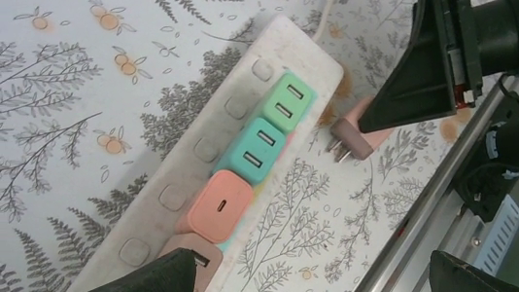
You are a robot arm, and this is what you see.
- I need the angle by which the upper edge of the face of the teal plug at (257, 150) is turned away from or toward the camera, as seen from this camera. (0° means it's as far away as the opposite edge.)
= away by 20°
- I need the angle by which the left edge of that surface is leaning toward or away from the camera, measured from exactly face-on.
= toward by 22°
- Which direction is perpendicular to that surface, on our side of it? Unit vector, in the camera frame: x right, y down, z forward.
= x=0.36, y=-0.33, z=-0.87
